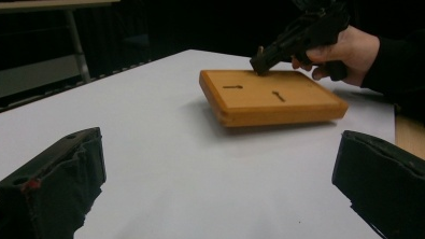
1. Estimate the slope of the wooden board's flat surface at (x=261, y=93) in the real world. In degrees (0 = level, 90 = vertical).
7 degrees
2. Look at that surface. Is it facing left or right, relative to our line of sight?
Right
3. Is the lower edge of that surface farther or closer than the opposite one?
Closer
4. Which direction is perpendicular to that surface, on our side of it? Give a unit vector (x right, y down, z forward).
[0.10, -0.83, -0.54]
